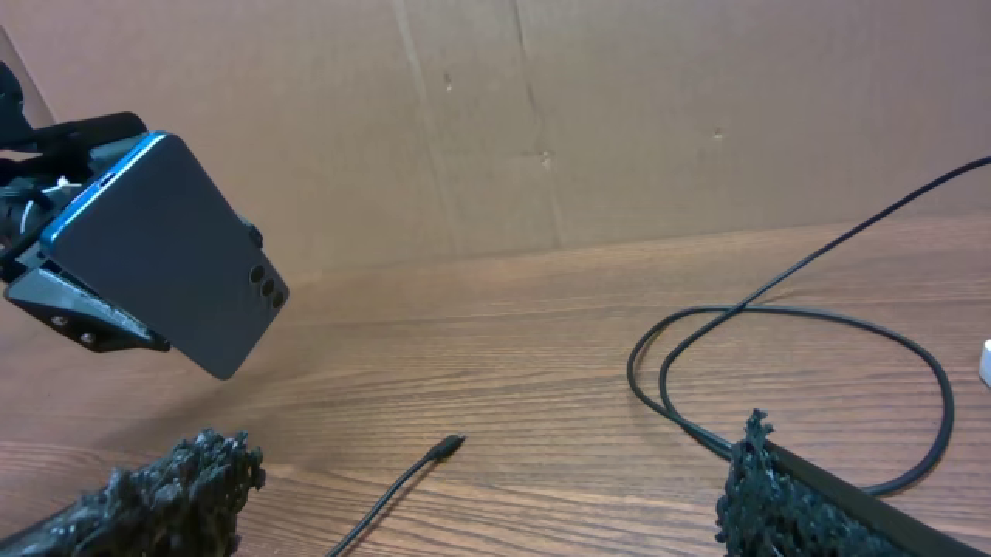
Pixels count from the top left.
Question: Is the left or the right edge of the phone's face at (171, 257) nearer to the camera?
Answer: left

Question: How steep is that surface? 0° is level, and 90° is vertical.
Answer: 69 deg

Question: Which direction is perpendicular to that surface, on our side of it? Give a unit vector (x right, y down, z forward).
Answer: x=0.92, y=0.29, z=-0.25

